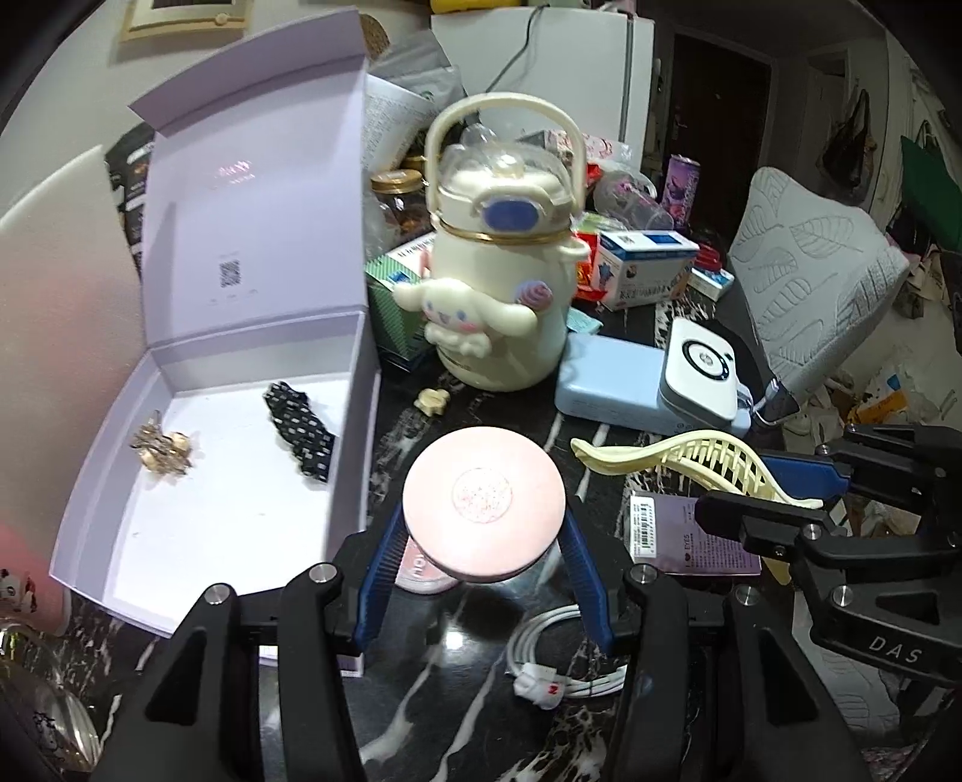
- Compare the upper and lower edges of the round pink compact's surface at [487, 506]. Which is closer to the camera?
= lower
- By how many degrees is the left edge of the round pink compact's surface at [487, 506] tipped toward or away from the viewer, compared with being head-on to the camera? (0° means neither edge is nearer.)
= toward by 2 deg
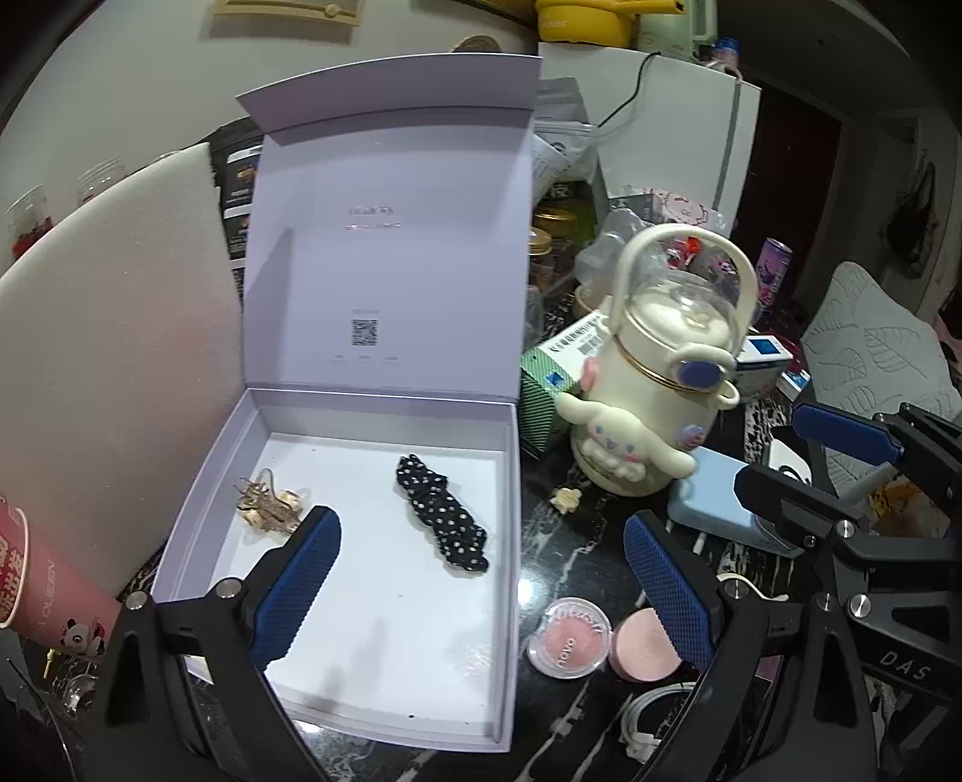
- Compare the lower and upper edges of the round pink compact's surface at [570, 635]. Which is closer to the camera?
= lower
